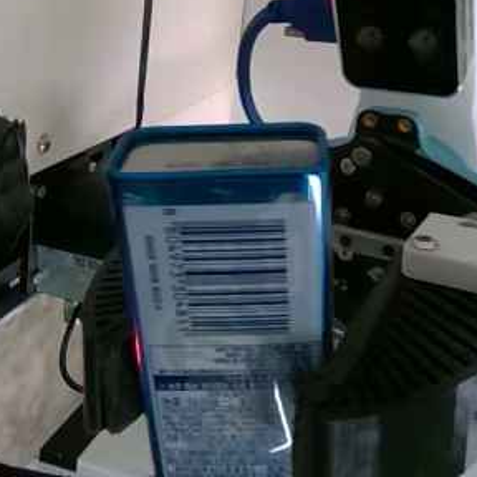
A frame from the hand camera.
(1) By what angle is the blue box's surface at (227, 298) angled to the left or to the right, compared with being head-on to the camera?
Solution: 7 degrees to the left
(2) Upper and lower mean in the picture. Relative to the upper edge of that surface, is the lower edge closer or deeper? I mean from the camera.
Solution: deeper
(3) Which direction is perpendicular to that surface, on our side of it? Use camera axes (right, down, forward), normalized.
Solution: [-0.08, 0.55, -0.83]
